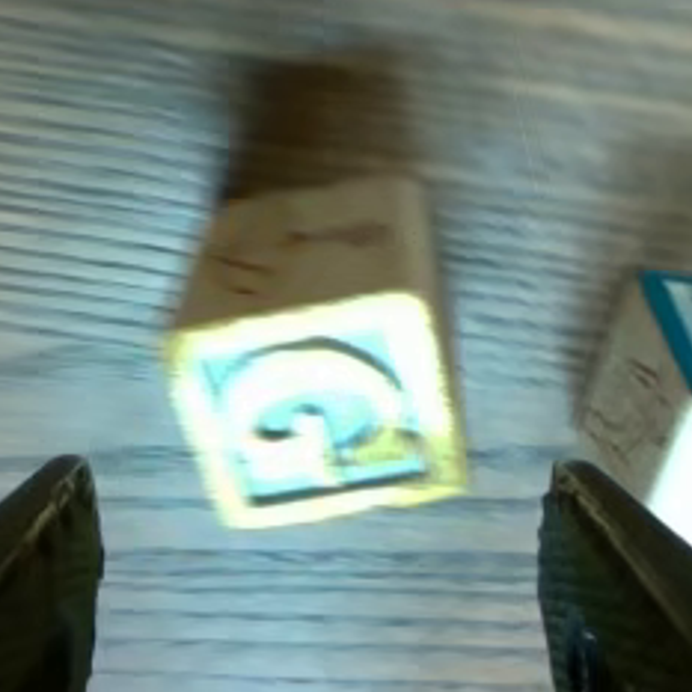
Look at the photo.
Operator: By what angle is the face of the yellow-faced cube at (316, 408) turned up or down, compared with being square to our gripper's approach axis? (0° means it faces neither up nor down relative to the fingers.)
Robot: 0 degrees.
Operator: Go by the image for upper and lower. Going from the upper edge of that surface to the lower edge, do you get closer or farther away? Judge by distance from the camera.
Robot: Farther away.
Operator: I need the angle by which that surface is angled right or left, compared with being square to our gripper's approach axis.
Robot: Left by 3 degrees.
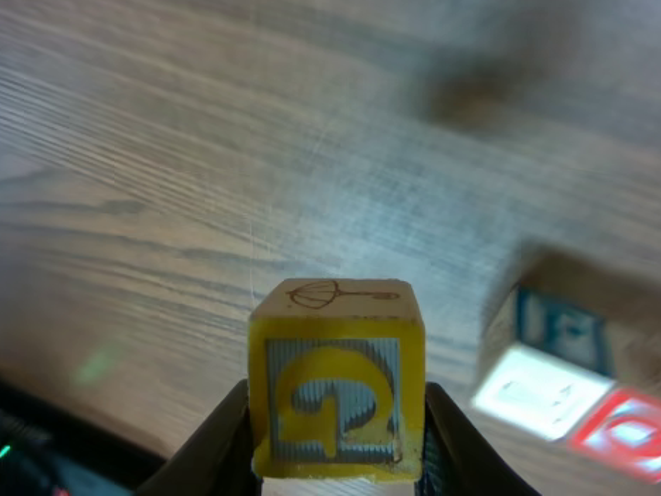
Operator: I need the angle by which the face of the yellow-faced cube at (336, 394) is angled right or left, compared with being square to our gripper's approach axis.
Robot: Left by 4 degrees.
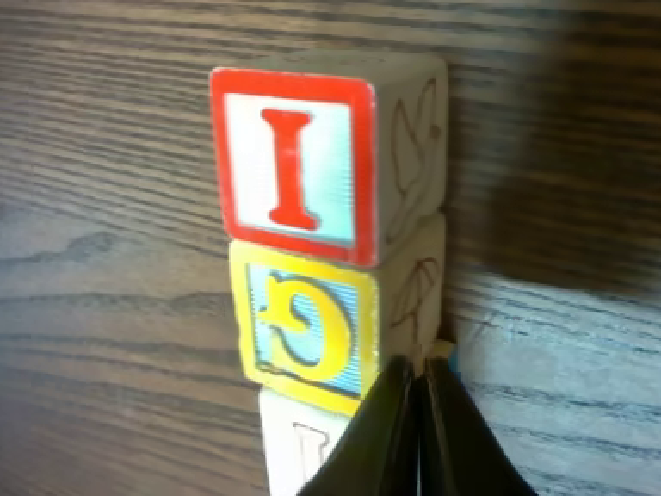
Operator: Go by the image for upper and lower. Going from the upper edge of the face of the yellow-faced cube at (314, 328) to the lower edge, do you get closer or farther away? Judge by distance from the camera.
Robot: Farther away.
